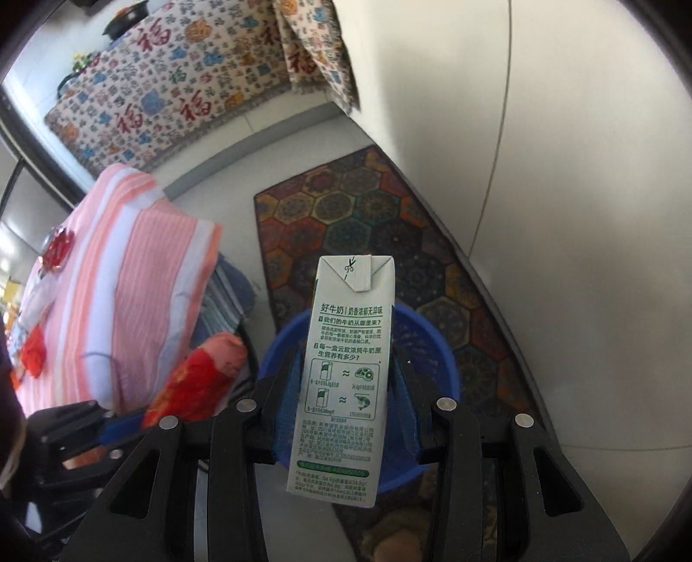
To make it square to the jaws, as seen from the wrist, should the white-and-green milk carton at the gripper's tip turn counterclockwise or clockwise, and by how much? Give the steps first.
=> Ends: upper column 355, row 253; lower column 335, row 505
Axis, lower to upper (right, down, forward): [0.07, -0.89, 0.45]
Fingers: [-0.02, -0.24, 0.97]
Result: Turn it counterclockwise by 6 deg.
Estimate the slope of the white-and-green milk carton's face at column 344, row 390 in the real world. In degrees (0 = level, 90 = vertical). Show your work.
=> Normal (right, down, forward): [-0.11, -0.45, -0.89]
Up: [-0.20, -0.44, -0.88]
Result: 5 deg.
